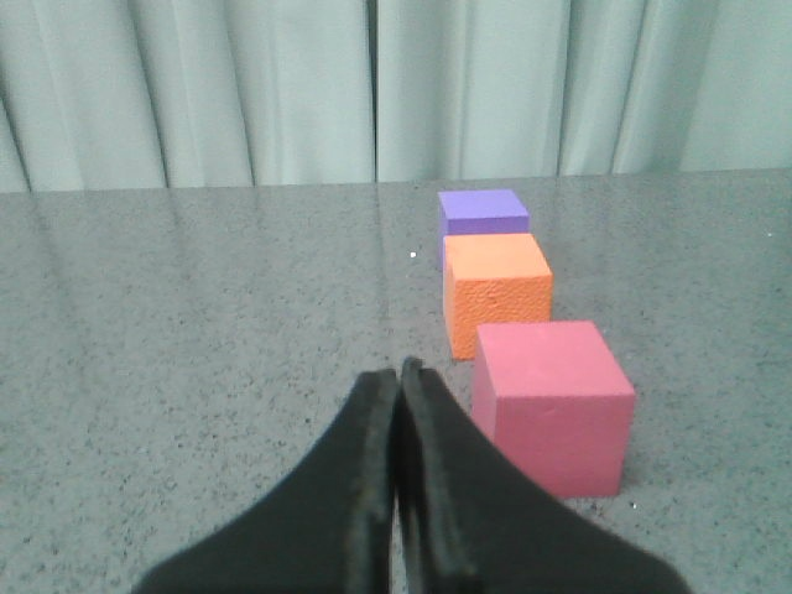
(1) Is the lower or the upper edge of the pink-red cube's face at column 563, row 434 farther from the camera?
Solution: lower
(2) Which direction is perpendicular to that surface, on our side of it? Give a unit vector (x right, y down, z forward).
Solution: x=0.00, y=0.50, z=-0.87
